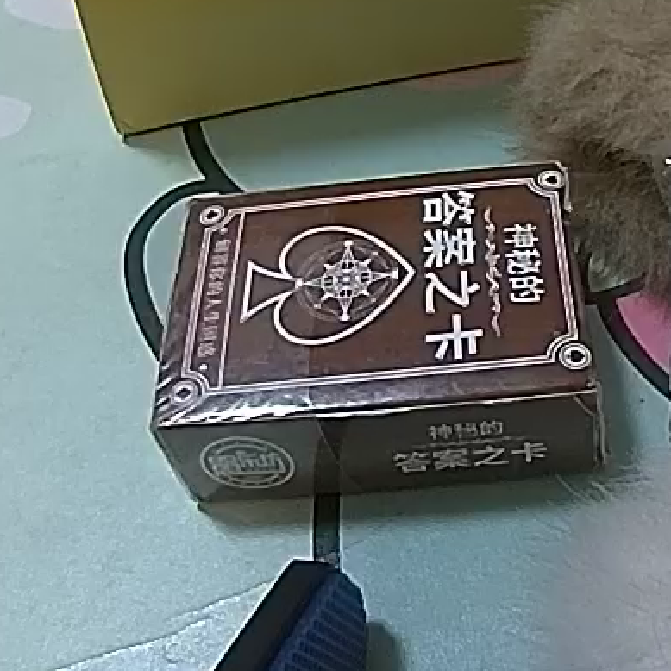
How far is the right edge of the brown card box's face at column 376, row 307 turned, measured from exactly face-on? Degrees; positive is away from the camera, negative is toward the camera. -12
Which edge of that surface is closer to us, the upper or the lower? lower
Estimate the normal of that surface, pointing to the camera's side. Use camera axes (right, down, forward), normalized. [-0.20, -0.60, -0.78]
